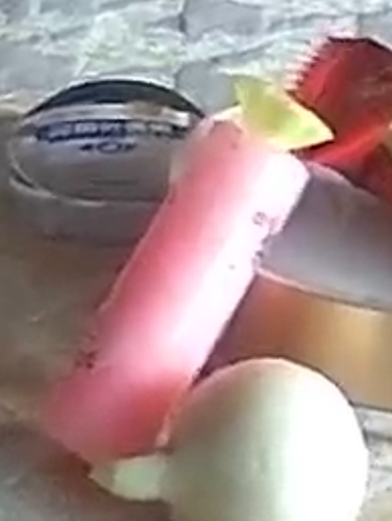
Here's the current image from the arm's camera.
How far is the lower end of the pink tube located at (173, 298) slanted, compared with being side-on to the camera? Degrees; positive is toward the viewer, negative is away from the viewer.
8
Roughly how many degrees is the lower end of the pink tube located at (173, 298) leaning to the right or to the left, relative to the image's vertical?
Left by 29 degrees.
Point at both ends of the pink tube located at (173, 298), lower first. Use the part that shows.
(83, 462) and (262, 133)
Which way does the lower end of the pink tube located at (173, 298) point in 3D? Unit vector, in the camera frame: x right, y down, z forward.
x=-0.47, y=0.87, z=-0.16
